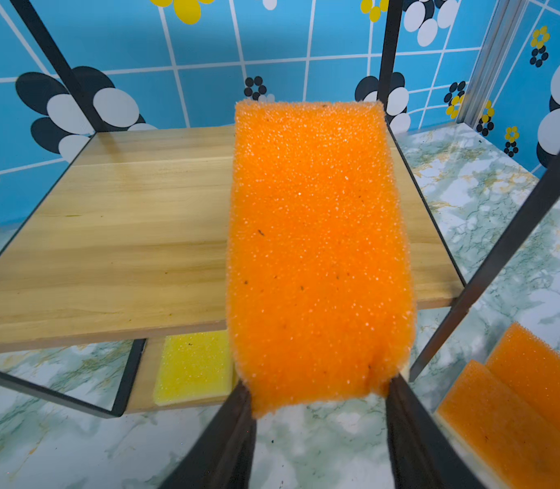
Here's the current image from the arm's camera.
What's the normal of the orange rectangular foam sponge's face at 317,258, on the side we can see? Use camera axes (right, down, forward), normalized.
[-0.04, -0.37, -0.93]
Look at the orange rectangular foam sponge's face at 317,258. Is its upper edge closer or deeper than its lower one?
deeper
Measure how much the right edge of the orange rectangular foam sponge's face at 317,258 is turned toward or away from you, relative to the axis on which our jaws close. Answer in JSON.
{"direction": "away", "degrees": 5}
